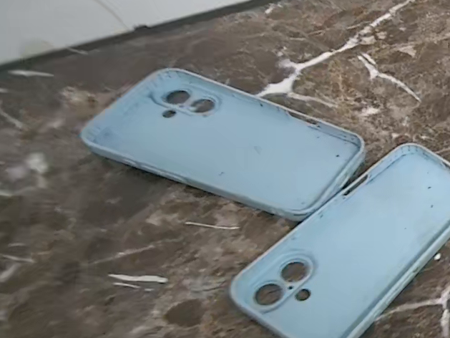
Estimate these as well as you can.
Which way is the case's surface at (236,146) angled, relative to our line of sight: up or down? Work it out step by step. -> Normal (right, down, forward): [-0.26, -0.63, -0.73]
Result: up
